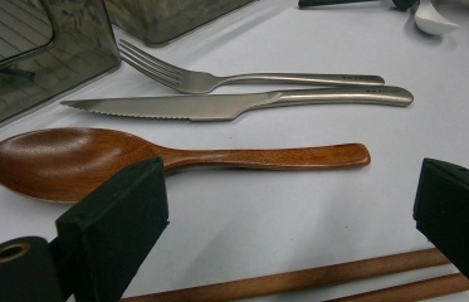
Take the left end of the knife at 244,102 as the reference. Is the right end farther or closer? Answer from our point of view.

farther

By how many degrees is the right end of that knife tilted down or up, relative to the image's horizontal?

up by 4°

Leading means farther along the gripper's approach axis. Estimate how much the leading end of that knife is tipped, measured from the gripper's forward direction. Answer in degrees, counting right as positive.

73

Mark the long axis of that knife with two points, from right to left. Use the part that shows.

413,91 and 62,114

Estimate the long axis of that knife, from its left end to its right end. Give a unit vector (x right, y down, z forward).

(0.98, -0.11, 0.15)

